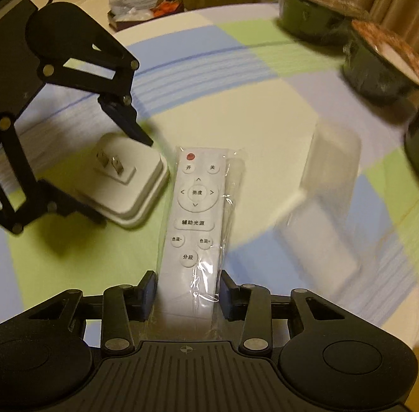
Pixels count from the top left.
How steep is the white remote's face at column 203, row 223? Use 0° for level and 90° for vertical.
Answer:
6°
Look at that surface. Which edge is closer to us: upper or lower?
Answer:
the lower edge
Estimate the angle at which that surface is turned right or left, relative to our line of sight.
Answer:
2° left
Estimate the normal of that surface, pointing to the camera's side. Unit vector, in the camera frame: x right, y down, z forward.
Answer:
[-0.01, -0.35, -0.94]
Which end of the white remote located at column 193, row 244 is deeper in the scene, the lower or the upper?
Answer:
the upper end
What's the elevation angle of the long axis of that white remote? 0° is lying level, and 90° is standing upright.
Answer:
1°
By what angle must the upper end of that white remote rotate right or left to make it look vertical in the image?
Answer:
turn it 9° left
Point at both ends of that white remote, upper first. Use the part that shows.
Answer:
column 207, row 147 and column 178, row 340
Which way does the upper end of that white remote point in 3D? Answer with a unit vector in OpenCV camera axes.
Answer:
[0.12, -0.92, 0.37]
